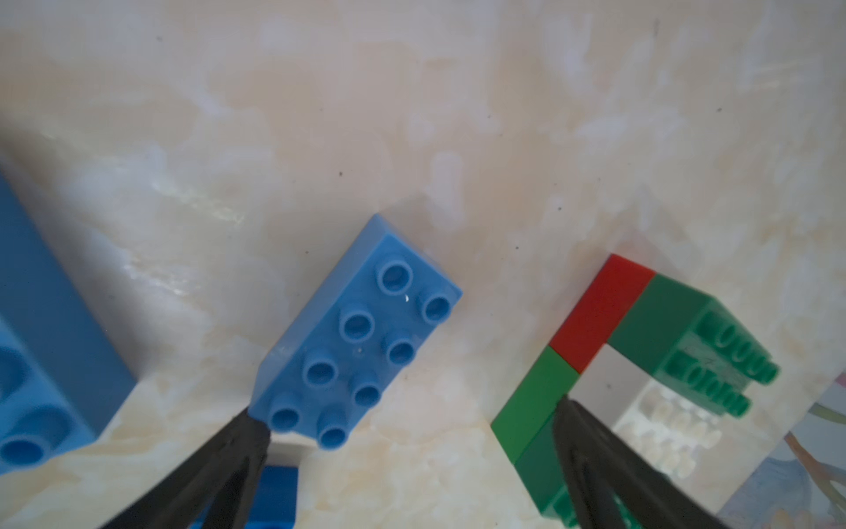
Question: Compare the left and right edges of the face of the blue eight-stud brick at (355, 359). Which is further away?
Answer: the right edge

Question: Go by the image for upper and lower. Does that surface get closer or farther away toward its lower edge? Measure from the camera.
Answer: farther away

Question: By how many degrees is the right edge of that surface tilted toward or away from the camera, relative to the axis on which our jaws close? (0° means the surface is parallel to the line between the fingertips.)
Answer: 19° away from the camera

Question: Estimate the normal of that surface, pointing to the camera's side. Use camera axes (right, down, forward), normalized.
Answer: [0.34, 0.37, -0.87]

